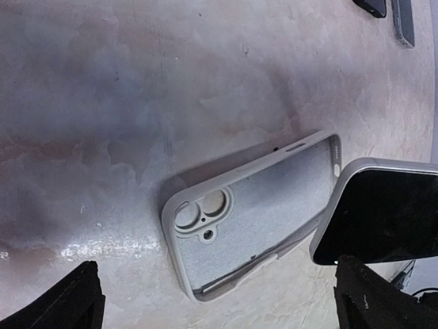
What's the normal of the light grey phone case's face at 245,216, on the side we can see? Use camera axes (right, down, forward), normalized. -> (0.58, 0.18, -0.79)
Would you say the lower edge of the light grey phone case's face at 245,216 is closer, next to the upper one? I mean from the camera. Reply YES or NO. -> NO
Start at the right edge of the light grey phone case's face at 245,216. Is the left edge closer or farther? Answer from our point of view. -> closer
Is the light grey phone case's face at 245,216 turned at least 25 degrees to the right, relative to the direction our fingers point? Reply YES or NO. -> YES
